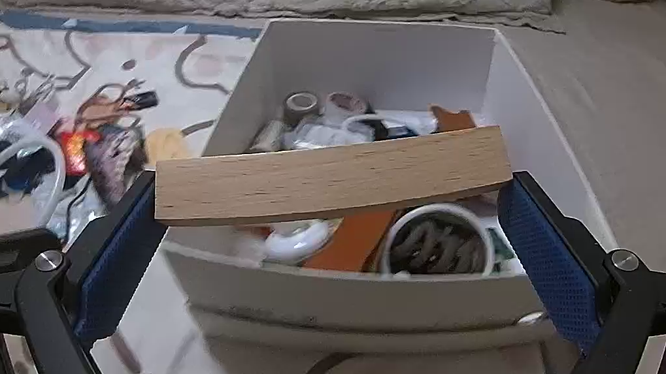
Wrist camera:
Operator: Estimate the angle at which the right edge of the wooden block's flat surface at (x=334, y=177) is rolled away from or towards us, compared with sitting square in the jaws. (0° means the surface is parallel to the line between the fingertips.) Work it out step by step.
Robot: Normal (right, down, forward): x=0.00, y=-0.29, z=-0.96
Line between the fingertips: x=1.00, y=0.00, z=-0.01
Result: 0 deg.
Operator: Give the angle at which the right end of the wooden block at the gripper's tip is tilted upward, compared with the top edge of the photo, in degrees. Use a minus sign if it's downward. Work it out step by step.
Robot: Ends: right (x=508, y=155); left (x=153, y=193)
Result: 6
